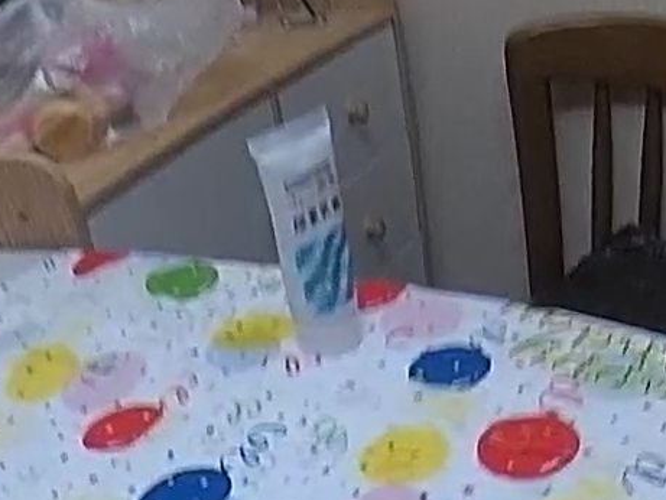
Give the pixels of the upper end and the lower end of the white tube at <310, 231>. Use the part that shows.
<285, 112> and <332, 353>
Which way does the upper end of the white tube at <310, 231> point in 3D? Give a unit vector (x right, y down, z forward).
(-0.15, -0.93, -0.33)
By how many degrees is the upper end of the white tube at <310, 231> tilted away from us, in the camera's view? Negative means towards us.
-18
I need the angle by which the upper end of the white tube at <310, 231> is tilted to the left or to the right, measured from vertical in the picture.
To the left by 11°
